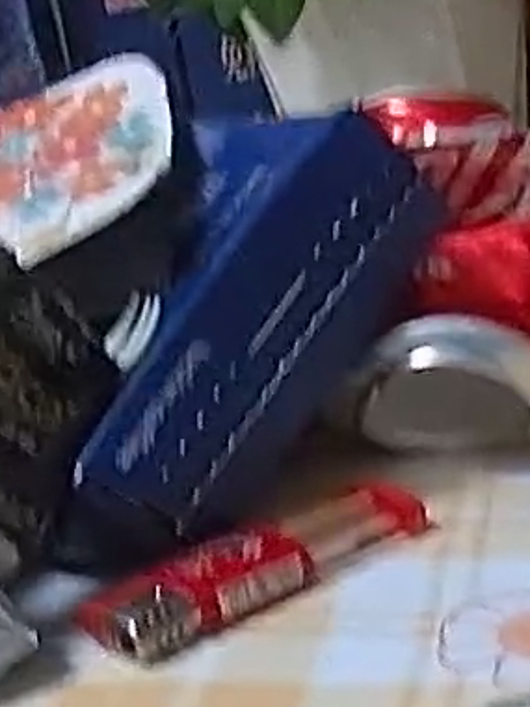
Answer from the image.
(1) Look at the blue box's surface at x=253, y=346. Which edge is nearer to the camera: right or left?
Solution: left
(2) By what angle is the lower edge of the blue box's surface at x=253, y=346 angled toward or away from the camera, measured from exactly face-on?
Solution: 0°
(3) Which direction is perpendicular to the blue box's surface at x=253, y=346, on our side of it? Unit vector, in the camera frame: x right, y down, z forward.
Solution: (0.51, 0.00, -0.86)
